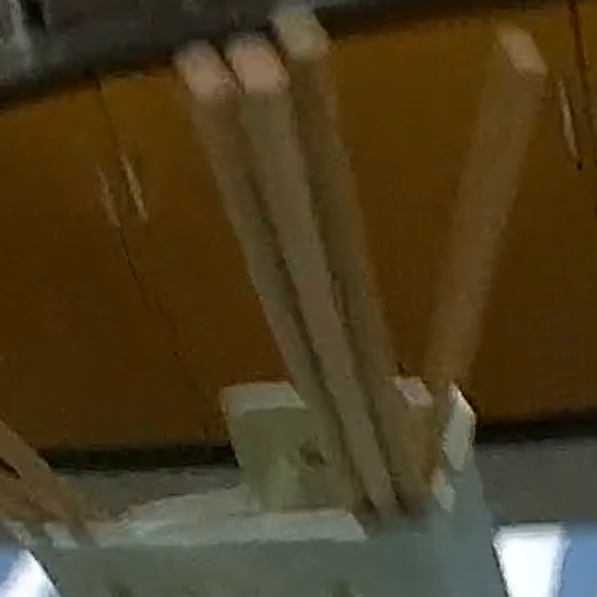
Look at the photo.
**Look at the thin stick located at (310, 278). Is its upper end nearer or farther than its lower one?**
Nearer.

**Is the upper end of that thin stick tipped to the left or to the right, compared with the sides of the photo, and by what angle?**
Left by 16°.

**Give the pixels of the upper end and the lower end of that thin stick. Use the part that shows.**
(249, 37) and (385, 515)

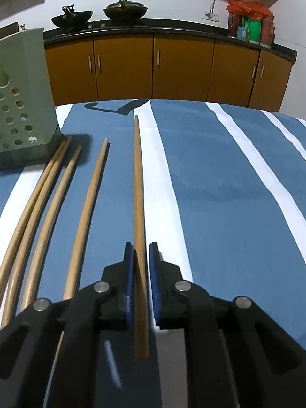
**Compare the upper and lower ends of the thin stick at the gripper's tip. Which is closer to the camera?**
Lower.

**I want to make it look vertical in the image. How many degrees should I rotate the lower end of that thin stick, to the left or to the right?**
Turn it left by 1°.

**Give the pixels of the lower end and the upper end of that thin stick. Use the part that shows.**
(142, 357) and (137, 115)

